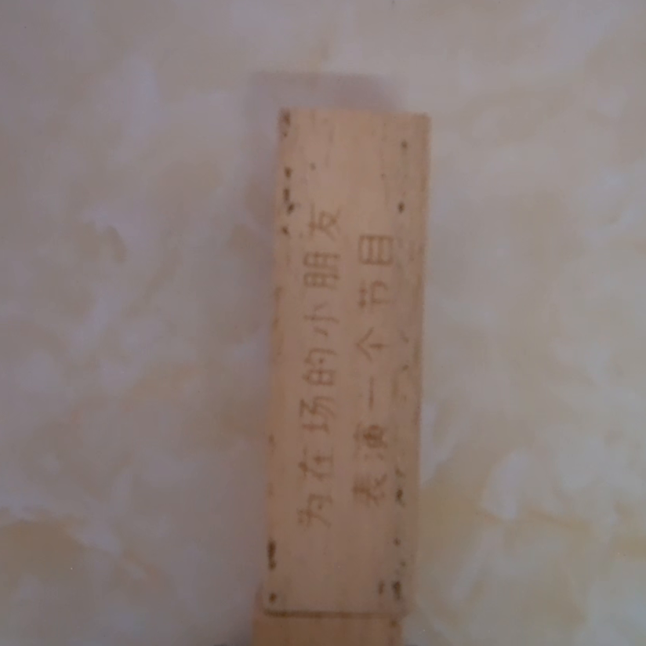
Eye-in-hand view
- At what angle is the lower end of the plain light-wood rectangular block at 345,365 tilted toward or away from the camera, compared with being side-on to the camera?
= Toward by 1 degree.
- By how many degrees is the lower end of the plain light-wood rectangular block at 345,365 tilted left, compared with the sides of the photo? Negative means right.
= 1
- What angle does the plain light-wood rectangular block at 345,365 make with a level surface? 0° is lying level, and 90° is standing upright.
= 1 degree.
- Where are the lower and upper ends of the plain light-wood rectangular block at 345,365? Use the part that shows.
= 340,614 and 350,110
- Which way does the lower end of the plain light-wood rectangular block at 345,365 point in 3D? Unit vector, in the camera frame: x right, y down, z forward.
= [-0.02, 1.00, -0.09]
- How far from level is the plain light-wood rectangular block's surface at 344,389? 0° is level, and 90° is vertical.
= 1 degree.
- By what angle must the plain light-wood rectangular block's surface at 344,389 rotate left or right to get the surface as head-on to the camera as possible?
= Turn it left by 3 degrees.
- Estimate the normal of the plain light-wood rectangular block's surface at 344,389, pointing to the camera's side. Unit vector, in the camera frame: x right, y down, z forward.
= [0.01, -0.10, -1.00]
